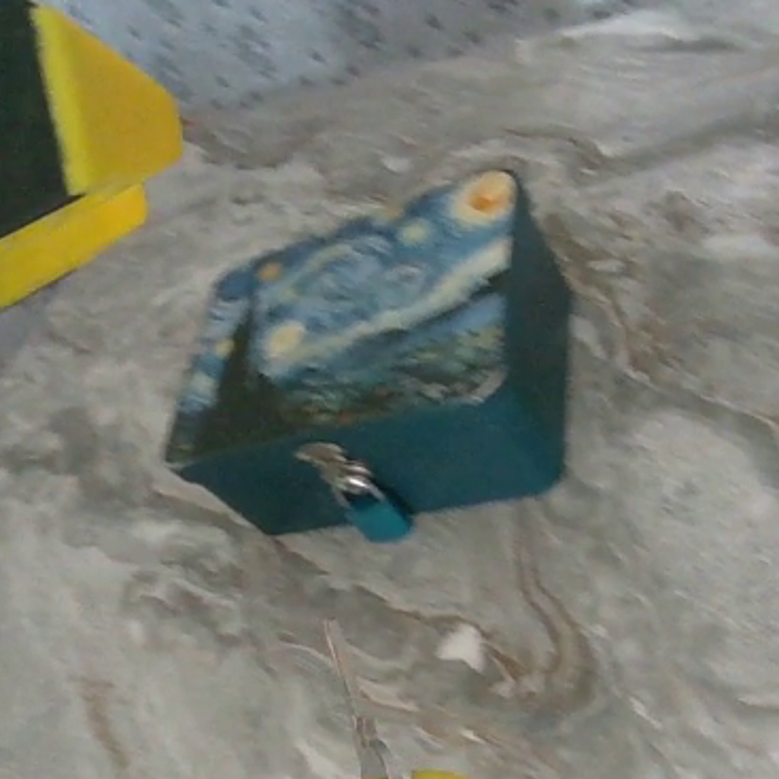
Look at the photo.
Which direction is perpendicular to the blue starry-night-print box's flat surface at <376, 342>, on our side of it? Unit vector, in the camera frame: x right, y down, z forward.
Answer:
x=-0.49, y=-0.57, z=-0.66
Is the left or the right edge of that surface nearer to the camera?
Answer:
the right edge
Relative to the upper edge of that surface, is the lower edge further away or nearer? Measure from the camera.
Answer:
nearer
